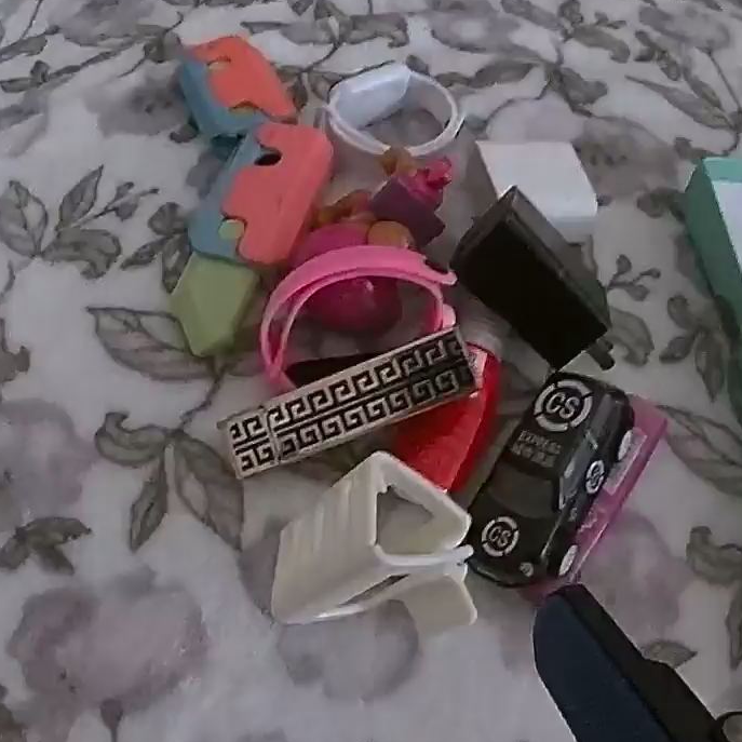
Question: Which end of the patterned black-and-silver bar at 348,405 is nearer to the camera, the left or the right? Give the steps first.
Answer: Ends: left 226,452; right 469,357
Axis, right to left (right, down, forward): x=-0.92, y=0.37, z=0.12
Result: Right.

